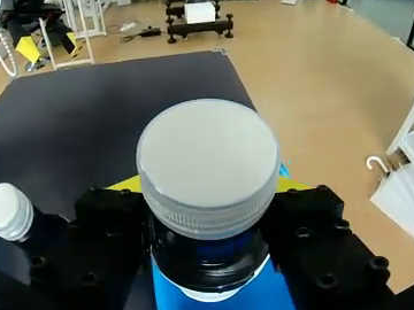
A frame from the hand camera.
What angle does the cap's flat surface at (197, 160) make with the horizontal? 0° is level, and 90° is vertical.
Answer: 4 degrees
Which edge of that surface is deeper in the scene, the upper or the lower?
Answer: Upper
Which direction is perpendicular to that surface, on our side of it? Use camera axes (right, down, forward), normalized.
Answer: [0.01, -0.57, -0.82]
